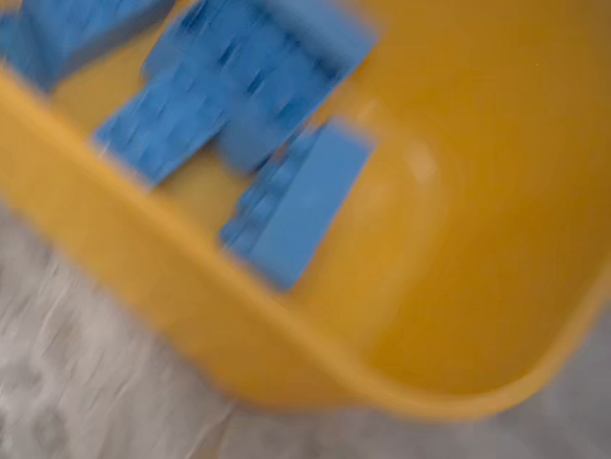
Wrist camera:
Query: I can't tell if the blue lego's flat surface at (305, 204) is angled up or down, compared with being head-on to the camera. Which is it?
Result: Up
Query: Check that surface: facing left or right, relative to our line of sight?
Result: Right
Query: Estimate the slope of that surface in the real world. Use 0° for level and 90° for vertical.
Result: 0 degrees
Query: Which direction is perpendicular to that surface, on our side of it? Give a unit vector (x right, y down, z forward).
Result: x=0.63, y=-0.39, z=-0.67
